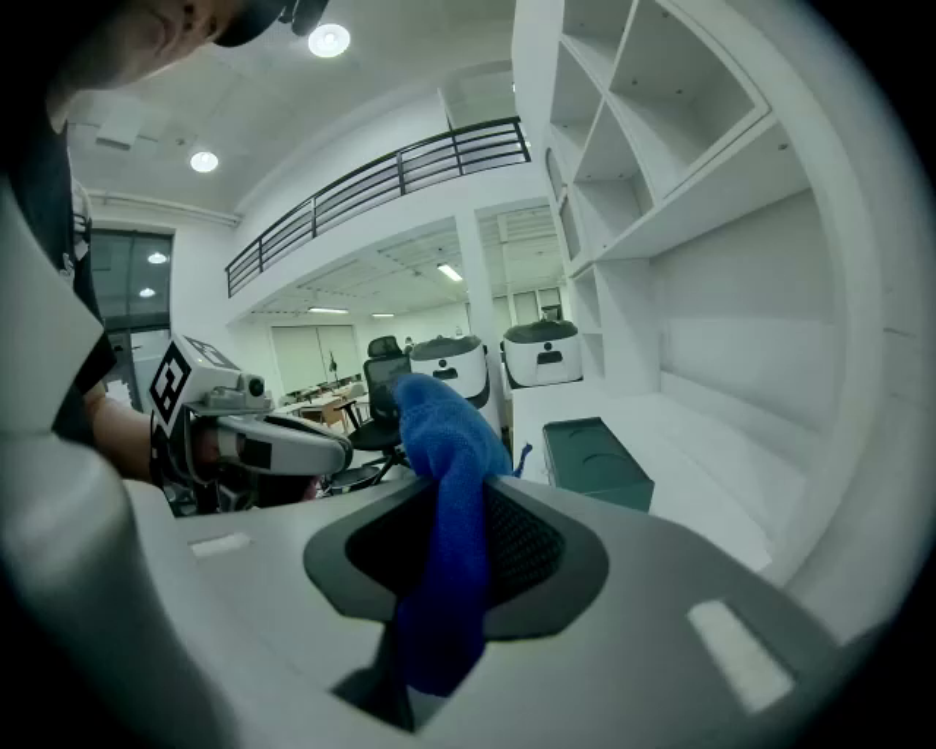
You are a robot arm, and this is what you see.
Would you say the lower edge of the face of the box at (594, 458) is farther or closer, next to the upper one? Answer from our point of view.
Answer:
closer
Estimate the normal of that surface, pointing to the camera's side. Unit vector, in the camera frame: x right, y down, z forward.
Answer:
[-0.18, -0.97, -0.19]
